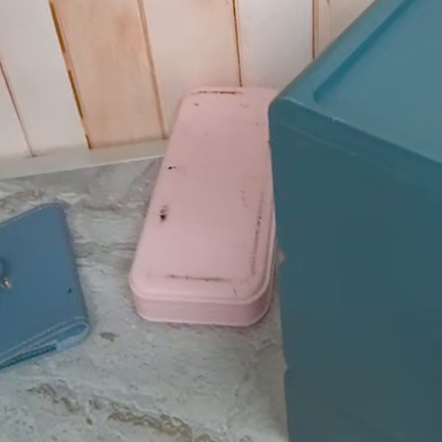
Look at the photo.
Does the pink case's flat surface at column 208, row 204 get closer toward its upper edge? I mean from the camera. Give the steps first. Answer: Normal (right, down, forward): [-0.11, -0.66, -0.74]
Result: No
